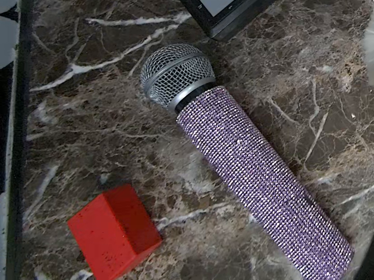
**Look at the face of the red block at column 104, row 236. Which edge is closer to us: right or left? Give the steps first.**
Normal (right, down, forward): [-0.53, 0.03, -0.85]
Result: Right.

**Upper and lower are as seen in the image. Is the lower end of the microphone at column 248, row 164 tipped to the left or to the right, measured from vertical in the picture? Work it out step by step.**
Ends: lower column 339, row 279; upper column 157, row 49
Result: Right.

